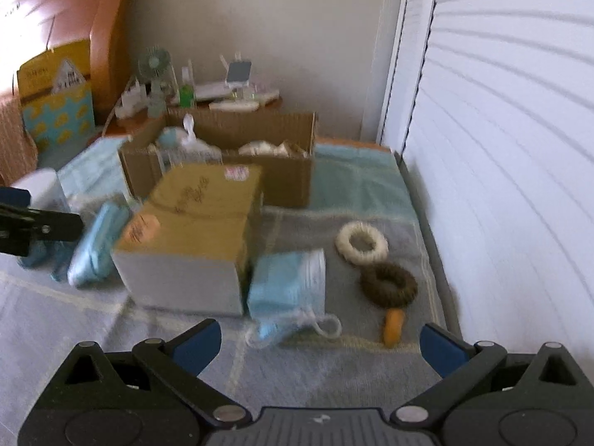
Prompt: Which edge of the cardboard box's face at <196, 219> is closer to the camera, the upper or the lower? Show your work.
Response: Normal (right, down, forward): [0.06, -0.78, -0.62]
Result: lower

